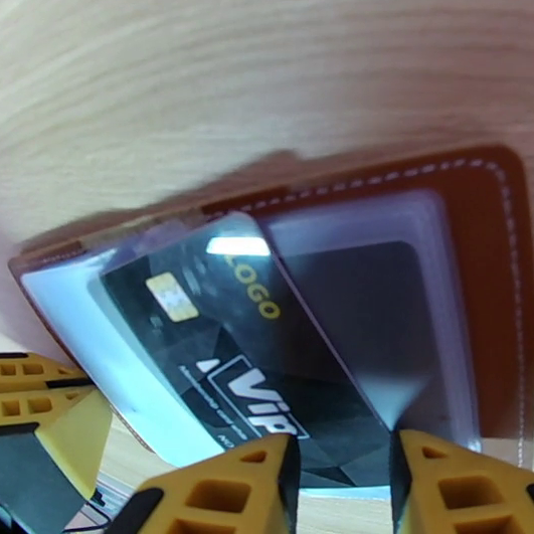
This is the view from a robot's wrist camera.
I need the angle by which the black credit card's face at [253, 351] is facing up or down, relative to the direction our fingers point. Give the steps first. Normal (right, down, forward): [-0.38, 0.50, -0.78]
Fingers: [0.14, -0.52, 0.84]
Result: 0 degrees
